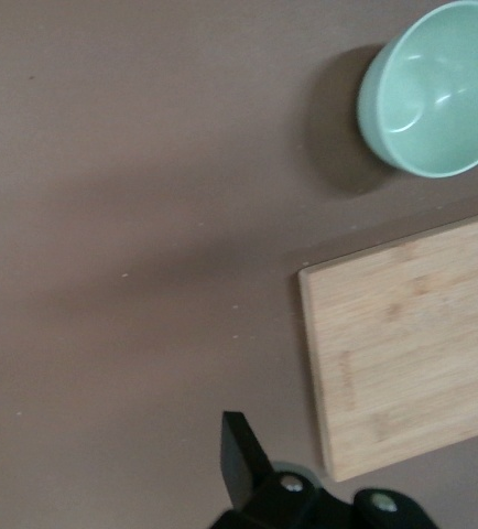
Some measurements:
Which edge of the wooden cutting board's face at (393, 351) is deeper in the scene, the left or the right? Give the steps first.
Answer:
Normal (right, down, forward): (0.38, 0.25, -0.89)
Result: right
